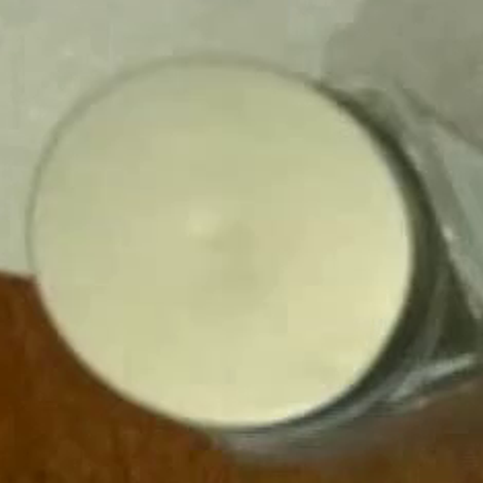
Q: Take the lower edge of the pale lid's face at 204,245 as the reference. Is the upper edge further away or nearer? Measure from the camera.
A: Further away.
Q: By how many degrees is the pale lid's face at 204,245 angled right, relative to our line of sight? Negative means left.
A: -19
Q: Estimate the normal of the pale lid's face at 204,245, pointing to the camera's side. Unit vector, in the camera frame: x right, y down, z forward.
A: (-0.31, -0.15, -0.94)
